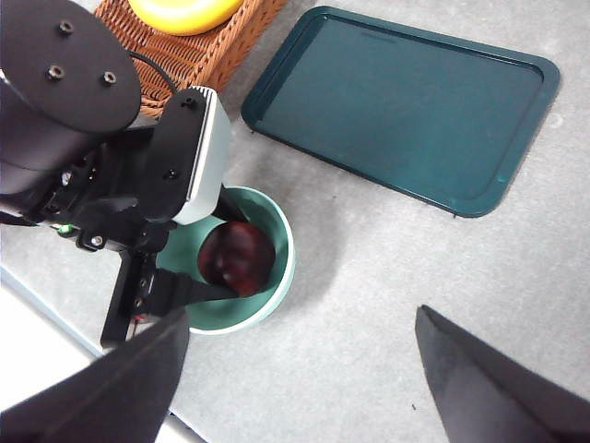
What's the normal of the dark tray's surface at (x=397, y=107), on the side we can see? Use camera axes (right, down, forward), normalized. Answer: [-0.29, -0.37, -0.88]
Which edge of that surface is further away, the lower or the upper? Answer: The upper edge.
